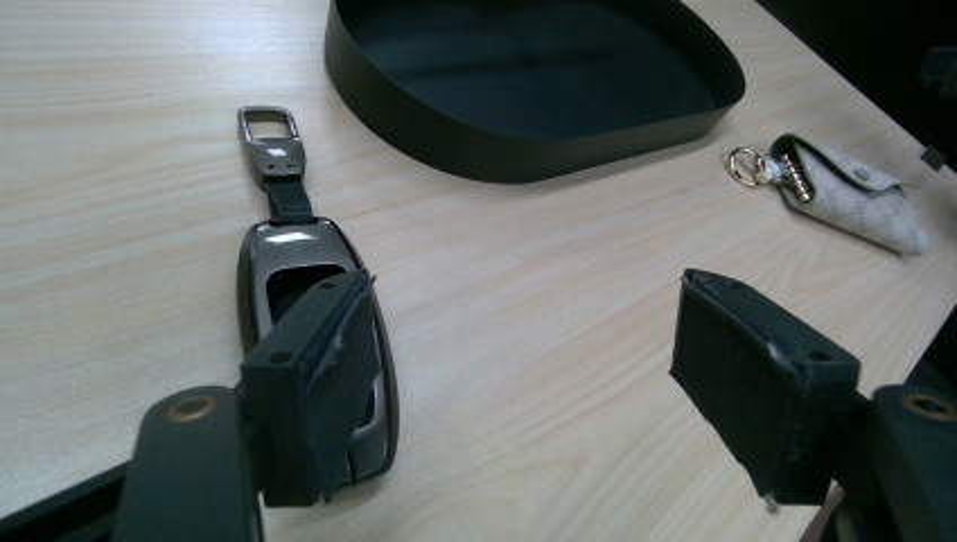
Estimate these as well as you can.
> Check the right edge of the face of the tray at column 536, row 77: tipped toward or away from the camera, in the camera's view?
away from the camera
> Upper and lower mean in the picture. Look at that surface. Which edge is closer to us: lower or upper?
the lower edge
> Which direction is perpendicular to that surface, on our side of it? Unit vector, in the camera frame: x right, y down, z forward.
x=0.35, y=-0.52, z=-0.78
